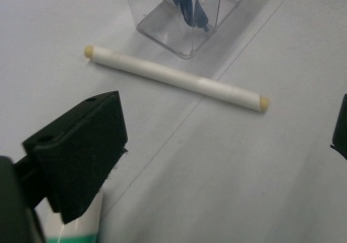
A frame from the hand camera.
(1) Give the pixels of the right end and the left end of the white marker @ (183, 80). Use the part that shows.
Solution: (268, 105) and (84, 50)
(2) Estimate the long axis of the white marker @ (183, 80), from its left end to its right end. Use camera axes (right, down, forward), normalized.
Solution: x=0.93, y=0.30, z=-0.22
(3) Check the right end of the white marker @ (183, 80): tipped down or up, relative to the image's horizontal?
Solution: down
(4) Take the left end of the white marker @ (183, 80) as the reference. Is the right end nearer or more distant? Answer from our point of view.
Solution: nearer
